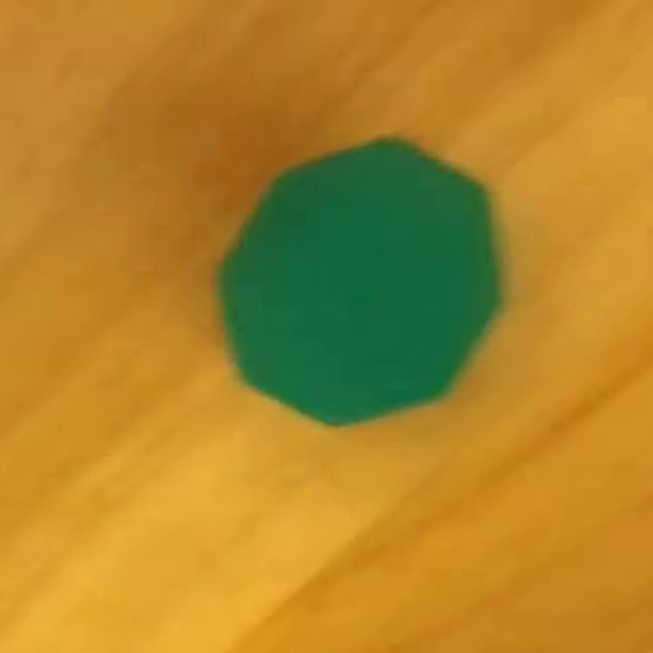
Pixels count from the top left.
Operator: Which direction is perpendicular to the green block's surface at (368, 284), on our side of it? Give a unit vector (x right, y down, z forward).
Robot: [0.07, 0.06, -1.00]
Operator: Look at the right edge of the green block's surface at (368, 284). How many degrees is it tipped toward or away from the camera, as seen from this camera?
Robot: 5 deg away
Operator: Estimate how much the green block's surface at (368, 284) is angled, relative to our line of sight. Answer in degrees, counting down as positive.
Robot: 2
